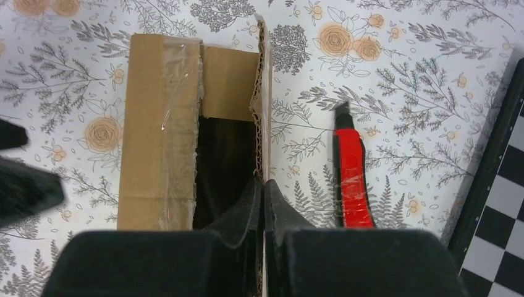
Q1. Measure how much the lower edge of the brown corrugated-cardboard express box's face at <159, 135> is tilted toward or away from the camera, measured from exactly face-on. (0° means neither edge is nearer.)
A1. Toward by 8°

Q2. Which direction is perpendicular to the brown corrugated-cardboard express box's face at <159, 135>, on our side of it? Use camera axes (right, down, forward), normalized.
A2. [-0.05, -0.09, -0.99]

